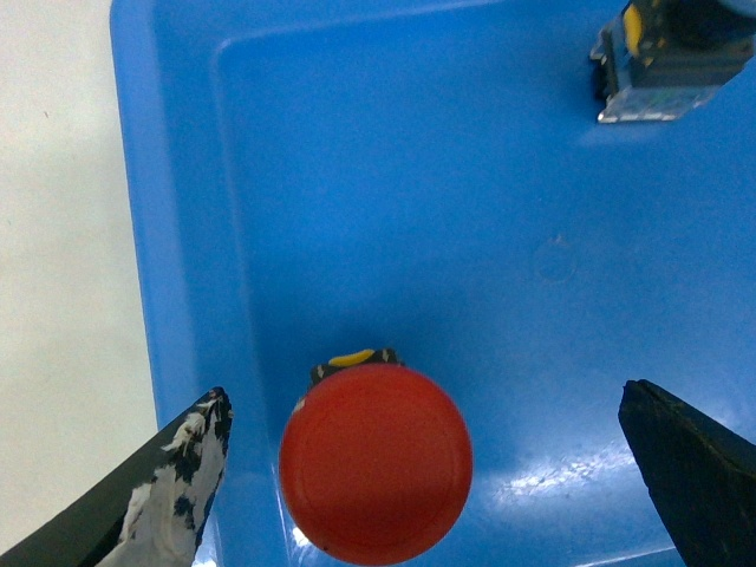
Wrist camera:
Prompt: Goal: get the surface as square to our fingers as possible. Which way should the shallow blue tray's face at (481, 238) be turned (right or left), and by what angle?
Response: turn it 4° left

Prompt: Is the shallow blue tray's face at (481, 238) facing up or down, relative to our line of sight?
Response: up

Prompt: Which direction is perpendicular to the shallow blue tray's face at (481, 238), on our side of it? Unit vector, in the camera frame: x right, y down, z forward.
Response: (0.01, -0.15, -0.99)

